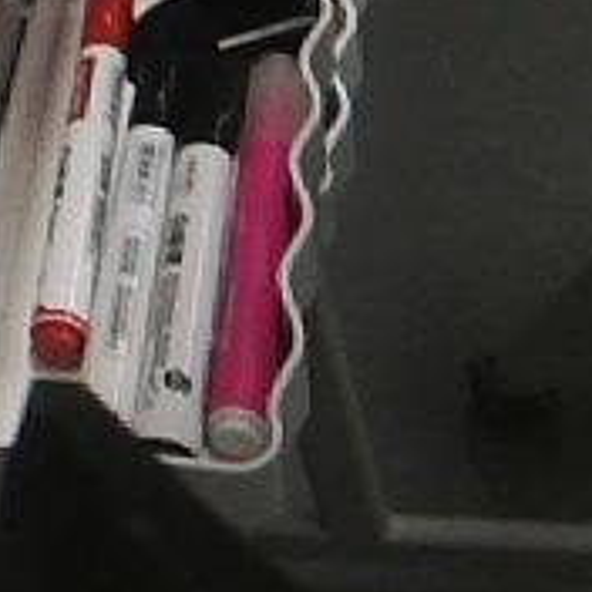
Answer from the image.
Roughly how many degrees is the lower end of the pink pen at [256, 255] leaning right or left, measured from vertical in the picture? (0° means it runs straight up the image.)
6° left.
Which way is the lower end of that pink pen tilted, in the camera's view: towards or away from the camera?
Towards.
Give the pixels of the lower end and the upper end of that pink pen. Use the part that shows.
[235, 461] and [278, 54]
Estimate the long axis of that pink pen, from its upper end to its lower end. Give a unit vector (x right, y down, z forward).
[-0.08, 0.77, -0.63]
